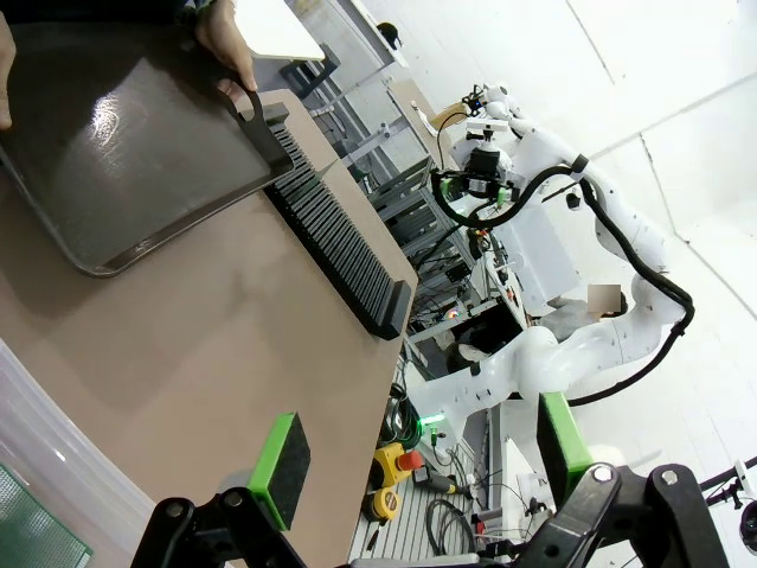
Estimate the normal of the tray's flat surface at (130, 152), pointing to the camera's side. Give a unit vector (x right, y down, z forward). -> [0.80, -0.37, -0.47]
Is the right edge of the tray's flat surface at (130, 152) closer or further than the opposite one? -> further
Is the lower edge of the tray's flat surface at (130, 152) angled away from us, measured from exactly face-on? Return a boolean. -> false
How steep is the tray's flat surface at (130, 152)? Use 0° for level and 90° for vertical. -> 4°
